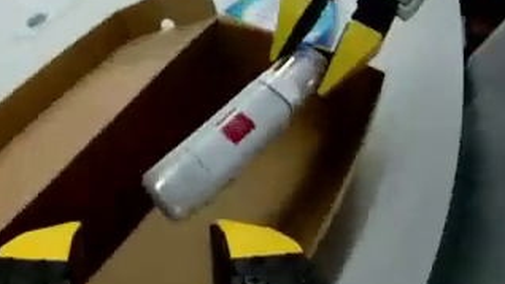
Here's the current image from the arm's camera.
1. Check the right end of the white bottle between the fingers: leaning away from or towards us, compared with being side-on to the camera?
away
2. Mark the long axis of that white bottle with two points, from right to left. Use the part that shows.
(317,50) and (157,205)
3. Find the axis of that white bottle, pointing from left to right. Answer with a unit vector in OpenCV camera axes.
x=0.65, y=-0.65, z=0.40
